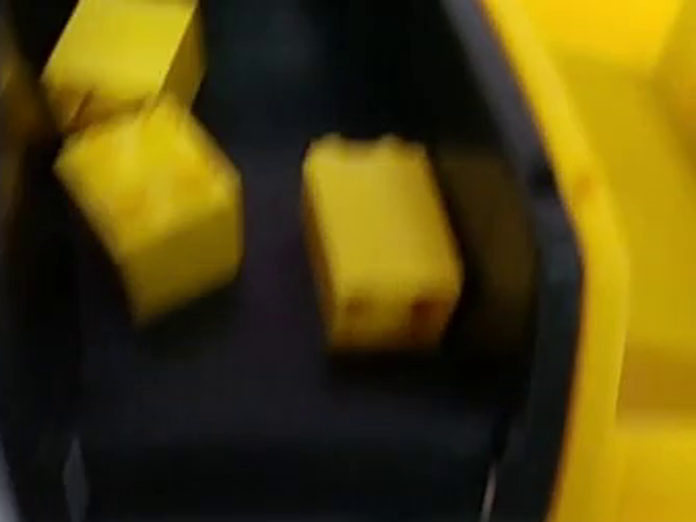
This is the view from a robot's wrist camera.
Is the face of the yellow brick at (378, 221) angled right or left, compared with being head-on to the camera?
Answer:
right
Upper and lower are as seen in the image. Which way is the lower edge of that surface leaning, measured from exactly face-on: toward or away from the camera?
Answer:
toward the camera
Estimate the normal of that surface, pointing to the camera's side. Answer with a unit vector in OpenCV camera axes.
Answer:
(0.14, -0.48, -0.87)
